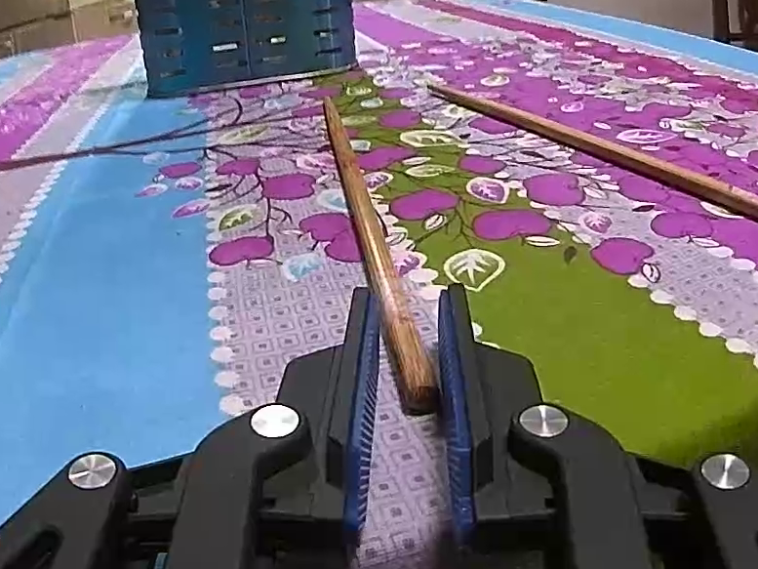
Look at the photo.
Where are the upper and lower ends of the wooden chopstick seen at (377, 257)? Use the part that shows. (327, 97) and (430, 415)
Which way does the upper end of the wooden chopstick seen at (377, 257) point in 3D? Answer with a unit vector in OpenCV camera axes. x=-0.16, y=-0.53, z=0.83
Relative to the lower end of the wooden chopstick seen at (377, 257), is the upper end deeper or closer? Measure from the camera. Deeper
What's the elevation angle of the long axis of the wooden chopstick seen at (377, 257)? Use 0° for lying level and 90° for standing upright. 1 degree
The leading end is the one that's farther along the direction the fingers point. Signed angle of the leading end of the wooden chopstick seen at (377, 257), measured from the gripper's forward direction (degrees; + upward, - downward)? 5
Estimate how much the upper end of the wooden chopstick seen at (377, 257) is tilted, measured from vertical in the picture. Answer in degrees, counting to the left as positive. 18
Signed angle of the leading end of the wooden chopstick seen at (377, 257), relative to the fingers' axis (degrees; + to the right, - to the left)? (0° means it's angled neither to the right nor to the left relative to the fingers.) -11
